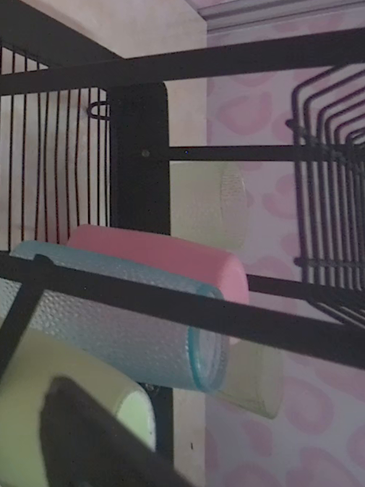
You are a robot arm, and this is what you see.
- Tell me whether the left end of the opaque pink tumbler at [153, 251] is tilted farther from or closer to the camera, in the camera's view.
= farther from the camera
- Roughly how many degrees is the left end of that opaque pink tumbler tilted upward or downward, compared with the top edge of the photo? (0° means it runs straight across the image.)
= upward by 13°
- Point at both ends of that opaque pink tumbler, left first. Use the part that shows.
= [69, 231] and [254, 275]
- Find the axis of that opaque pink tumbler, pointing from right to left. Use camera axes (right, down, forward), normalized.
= x=-0.92, y=-0.16, z=0.35
